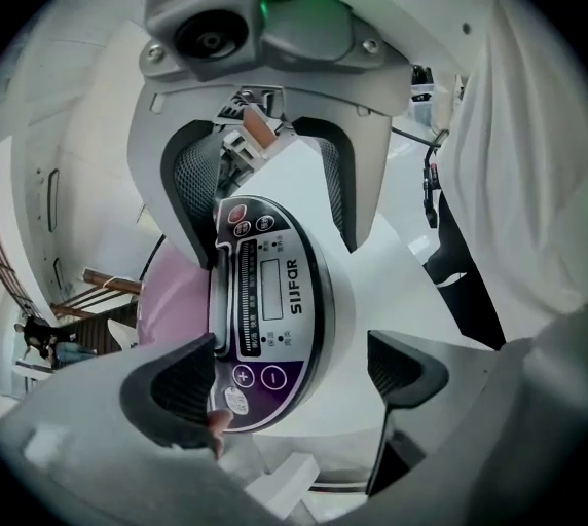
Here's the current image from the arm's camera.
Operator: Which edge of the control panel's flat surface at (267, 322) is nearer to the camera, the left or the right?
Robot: Right.
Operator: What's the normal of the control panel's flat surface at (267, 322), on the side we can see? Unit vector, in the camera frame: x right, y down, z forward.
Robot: [-0.19, -0.31, -0.93]
